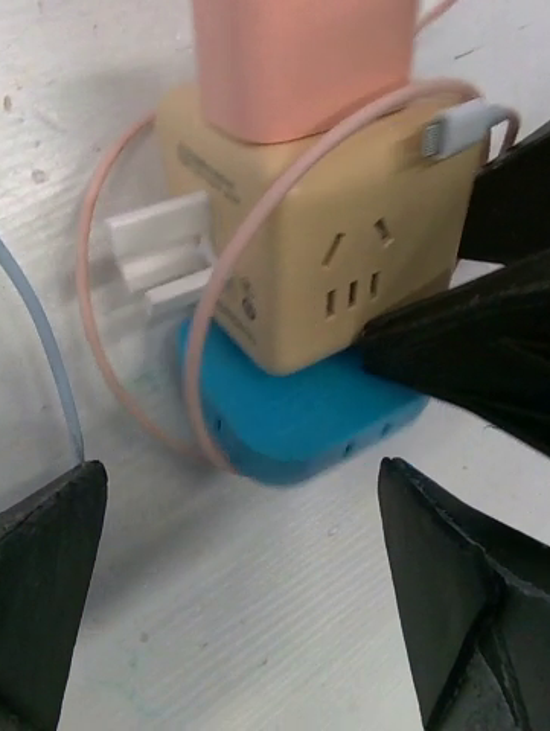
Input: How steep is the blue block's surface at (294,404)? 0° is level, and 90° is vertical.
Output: 36 degrees
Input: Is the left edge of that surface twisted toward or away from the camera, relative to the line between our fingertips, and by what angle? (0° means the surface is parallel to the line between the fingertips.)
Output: 3 degrees toward
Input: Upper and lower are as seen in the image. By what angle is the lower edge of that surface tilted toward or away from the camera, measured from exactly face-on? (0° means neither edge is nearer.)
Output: 21 degrees toward
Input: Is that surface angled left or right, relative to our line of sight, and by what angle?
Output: 6 degrees right
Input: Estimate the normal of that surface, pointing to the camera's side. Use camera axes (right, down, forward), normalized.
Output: (0.07, -0.41, -0.91)
